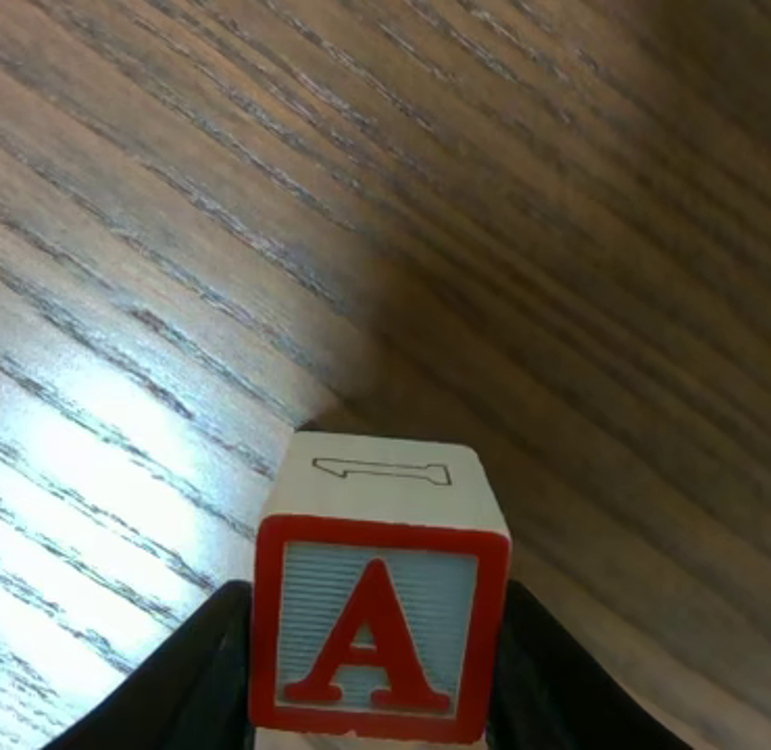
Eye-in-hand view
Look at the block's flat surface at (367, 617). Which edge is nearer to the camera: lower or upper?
Upper.
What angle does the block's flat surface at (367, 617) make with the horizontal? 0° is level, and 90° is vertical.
7 deg.
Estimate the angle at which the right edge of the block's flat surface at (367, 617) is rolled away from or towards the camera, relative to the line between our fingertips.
0 deg.
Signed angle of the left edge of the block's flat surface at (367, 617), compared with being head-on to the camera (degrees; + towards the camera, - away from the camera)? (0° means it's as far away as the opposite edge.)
0
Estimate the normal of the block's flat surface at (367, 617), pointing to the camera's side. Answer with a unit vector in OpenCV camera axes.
[0.03, 0.11, -0.99]
